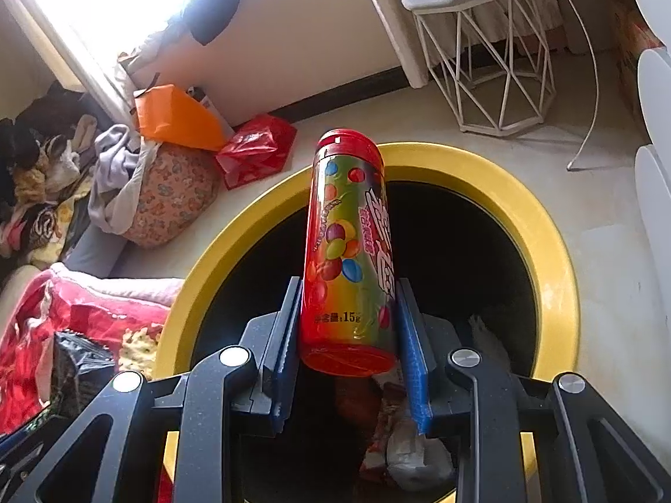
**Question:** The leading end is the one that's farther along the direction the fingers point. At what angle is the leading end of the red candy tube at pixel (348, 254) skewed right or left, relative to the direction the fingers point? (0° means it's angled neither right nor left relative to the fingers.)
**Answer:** 0 degrees.

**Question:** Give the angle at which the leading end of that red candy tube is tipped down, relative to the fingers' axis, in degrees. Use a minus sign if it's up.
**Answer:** -35

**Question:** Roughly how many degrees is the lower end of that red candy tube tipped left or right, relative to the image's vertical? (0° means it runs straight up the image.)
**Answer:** 0 degrees.

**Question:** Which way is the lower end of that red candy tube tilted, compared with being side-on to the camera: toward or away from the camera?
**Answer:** Toward.

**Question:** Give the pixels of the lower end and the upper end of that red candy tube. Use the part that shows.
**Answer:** (348, 378) and (348, 129)

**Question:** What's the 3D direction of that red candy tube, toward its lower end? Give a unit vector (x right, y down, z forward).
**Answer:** [-0.02, 0.85, -0.53]

